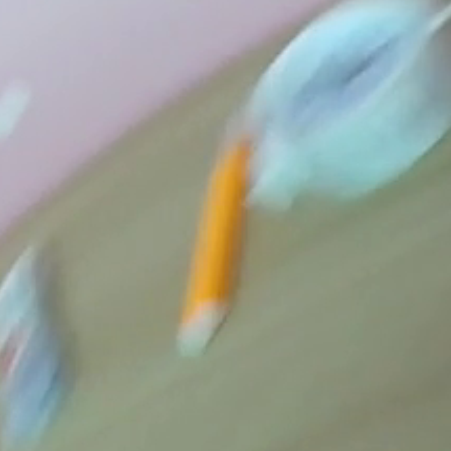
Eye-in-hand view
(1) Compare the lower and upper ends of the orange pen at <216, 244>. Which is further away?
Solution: Upper
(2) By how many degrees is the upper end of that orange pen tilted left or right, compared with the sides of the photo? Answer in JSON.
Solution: {"direction": "right", "degrees": 10}
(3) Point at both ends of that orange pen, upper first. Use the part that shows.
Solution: <239, 134> and <199, 356>
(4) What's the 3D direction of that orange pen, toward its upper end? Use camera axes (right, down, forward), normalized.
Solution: (0.11, -0.81, 0.58)
